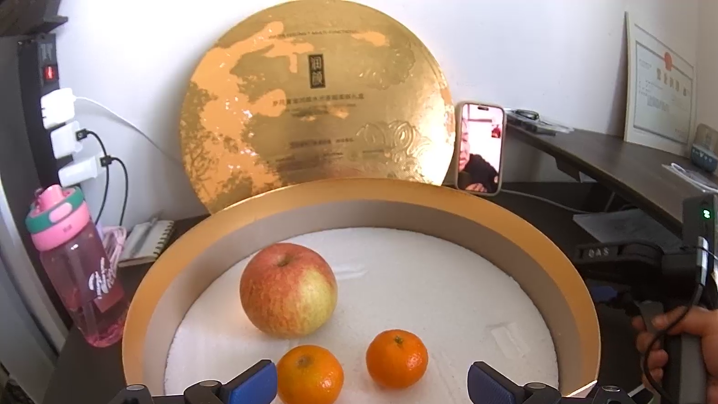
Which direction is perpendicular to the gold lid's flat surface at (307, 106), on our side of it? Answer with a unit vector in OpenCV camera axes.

(0.18, 0.06, -0.98)

